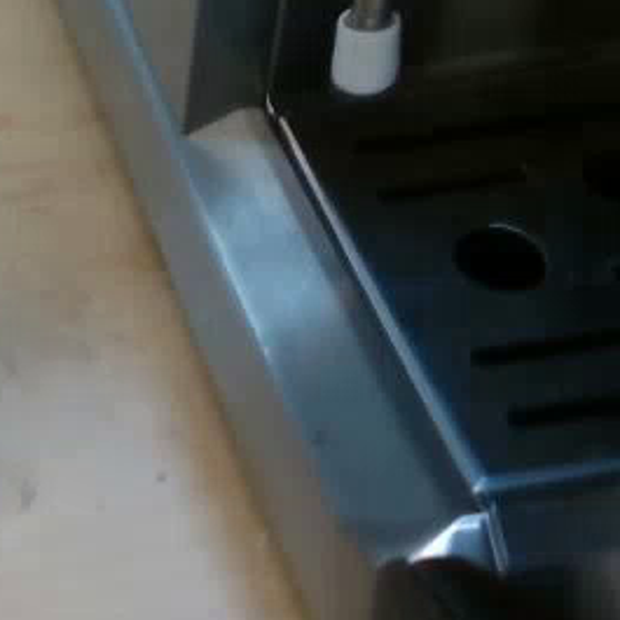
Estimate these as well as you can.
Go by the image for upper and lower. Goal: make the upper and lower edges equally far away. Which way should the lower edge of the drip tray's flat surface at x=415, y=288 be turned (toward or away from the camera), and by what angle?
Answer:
Turn it 44 degrees away from the camera.
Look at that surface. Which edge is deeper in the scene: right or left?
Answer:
Right.
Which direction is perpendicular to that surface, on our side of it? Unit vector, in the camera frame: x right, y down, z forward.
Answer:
(0.16, -0.66, -0.73)
